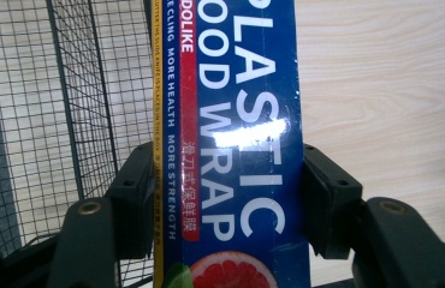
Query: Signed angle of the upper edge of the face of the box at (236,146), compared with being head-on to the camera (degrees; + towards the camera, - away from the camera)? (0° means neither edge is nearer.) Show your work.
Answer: Normal (right, down, forward): (0.28, -0.13, -0.95)
Result: -7
